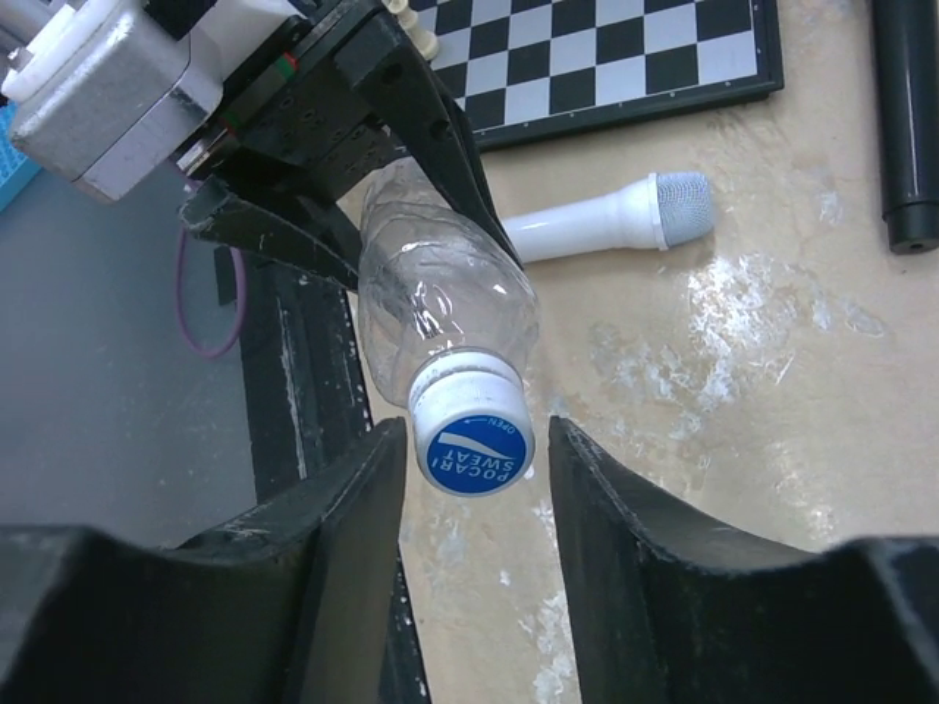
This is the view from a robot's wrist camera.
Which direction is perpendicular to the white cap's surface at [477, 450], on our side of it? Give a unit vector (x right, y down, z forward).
[0.10, 0.46, -0.88]

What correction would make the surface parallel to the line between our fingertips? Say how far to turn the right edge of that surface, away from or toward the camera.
turn it 7 degrees toward the camera

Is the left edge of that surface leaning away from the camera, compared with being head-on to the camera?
nope

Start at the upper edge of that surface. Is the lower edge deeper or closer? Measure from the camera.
deeper

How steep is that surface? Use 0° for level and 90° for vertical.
52 degrees

